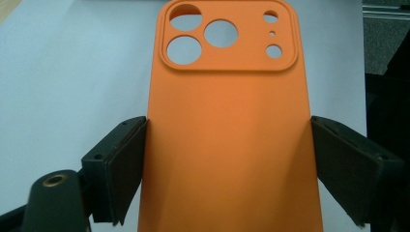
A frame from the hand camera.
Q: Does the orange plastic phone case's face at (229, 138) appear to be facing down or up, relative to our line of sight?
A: up
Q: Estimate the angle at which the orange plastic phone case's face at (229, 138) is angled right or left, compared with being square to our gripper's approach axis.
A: left by 1 degree
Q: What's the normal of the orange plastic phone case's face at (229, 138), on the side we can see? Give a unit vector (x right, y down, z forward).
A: (-0.01, -0.26, -0.97)
